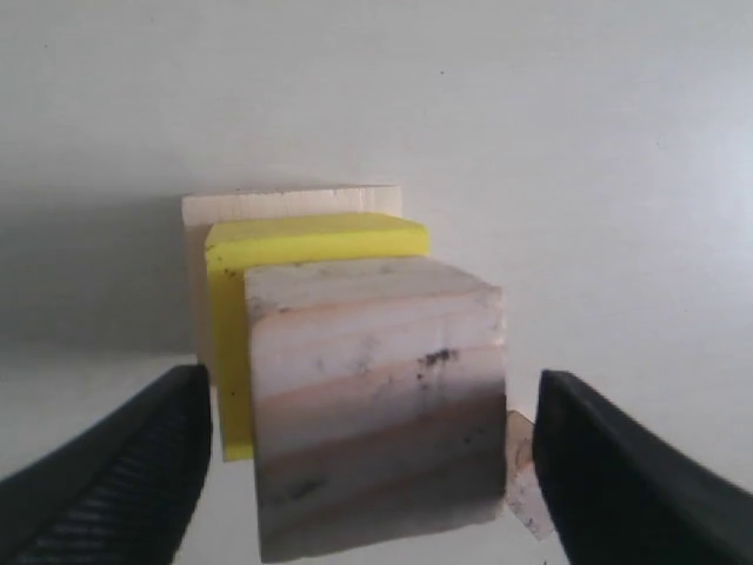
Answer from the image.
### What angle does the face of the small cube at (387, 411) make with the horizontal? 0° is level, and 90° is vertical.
2°

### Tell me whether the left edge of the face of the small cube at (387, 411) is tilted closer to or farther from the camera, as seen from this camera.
closer

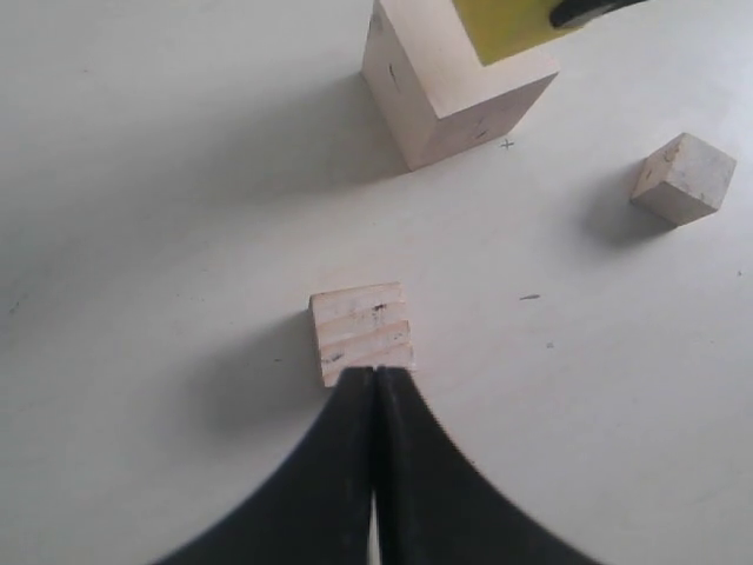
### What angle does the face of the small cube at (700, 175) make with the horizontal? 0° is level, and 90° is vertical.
1°

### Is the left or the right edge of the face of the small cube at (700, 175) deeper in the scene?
right

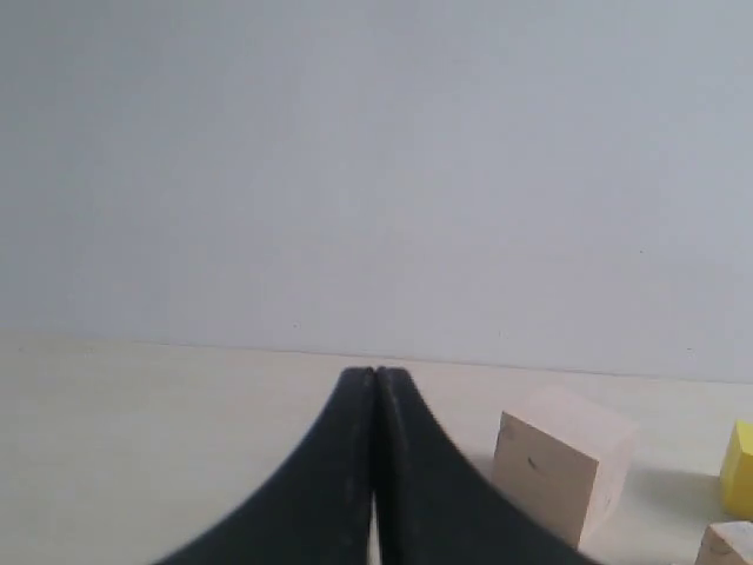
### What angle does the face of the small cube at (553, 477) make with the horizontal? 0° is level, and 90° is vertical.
90°

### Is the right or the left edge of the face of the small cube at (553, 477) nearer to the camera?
right

